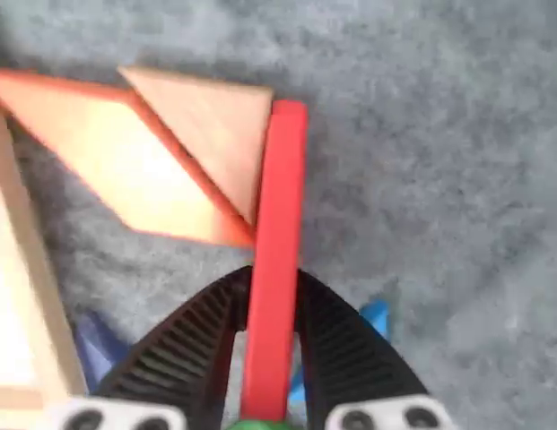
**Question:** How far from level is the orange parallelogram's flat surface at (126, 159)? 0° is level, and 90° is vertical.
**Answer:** 3°

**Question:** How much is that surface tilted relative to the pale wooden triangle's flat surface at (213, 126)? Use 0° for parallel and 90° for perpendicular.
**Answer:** 3°

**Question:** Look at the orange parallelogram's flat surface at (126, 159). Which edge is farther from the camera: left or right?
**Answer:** the left edge

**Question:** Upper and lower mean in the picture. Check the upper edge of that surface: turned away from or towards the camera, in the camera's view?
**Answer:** towards the camera

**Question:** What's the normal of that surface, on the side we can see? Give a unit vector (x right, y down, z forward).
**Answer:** (-0.09, 0.48, -0.87)

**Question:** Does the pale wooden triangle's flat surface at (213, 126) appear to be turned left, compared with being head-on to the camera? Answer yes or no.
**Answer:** yes

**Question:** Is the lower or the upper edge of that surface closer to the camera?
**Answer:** the upper edge

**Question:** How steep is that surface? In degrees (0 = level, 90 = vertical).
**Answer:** 1°

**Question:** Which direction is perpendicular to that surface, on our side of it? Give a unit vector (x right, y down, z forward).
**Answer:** (-0.07, 0.43, -0.90)

